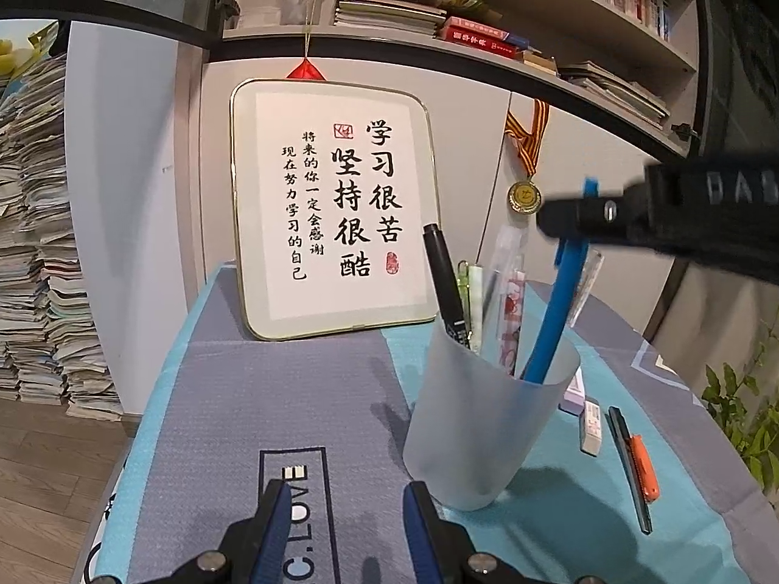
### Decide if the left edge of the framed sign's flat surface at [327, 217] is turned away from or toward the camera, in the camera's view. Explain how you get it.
Normal (right, down, forward): (0.46, 0.00, -0.89)
Result: Toward

